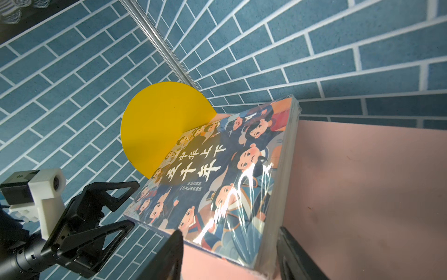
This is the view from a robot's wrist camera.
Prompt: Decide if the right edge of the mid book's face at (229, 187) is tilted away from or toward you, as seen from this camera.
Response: toward me

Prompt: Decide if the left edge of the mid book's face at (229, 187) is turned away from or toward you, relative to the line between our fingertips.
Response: away from me

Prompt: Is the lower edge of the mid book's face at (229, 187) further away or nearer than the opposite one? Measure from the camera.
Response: nearer

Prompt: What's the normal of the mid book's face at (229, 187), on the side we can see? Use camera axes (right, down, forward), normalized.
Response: [-0.59, -0.68, -0.43]

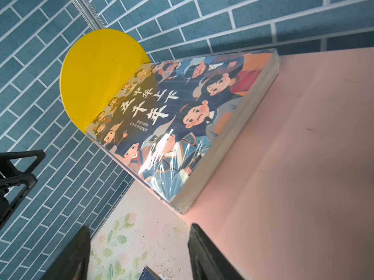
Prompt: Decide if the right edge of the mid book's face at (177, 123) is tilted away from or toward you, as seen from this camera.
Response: toward me

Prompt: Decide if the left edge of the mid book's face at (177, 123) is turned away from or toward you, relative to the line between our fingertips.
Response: away from me

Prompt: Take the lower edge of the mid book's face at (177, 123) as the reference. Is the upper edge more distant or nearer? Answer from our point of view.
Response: more distant

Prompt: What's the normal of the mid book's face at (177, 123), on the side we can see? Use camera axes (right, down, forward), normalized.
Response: [-0.38, -0.59, -0.71]

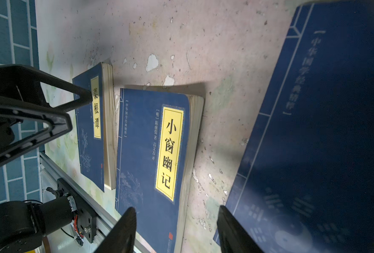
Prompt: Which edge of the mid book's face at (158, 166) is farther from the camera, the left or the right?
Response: the left edge

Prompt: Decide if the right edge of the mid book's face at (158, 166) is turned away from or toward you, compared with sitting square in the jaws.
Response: toward me

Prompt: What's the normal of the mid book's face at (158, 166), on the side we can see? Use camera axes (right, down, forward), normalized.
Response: [-0.59, 0.04, -0.81]

